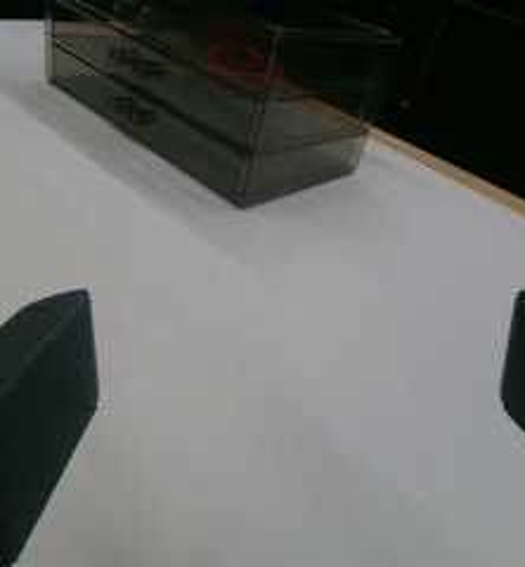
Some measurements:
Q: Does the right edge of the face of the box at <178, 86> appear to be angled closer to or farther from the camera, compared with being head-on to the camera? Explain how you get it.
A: Normal (right, down, forward): x=-0.66, y=0.29, z=-0.69
Result: closer to the camera
